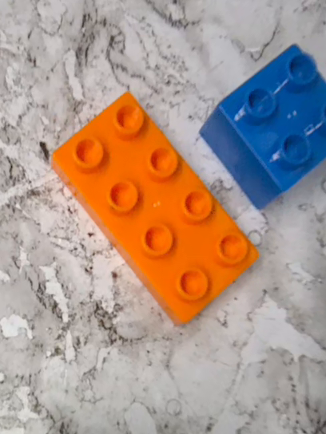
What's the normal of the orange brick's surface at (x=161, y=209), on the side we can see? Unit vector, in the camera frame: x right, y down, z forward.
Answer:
x=0.24, y=-0.26, z=-0.93
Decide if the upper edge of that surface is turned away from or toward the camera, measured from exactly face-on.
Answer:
away
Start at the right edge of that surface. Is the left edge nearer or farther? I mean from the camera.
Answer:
nearer
